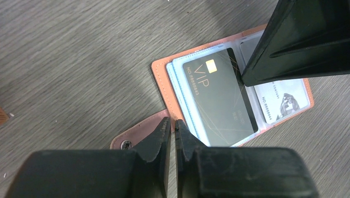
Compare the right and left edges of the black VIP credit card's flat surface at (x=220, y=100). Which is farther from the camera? the right edge
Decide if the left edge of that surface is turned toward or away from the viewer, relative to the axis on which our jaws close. toward the viewer
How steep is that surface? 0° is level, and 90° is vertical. 2°
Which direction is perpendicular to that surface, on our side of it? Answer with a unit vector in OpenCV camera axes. (0.26, -0.01, -0.97)
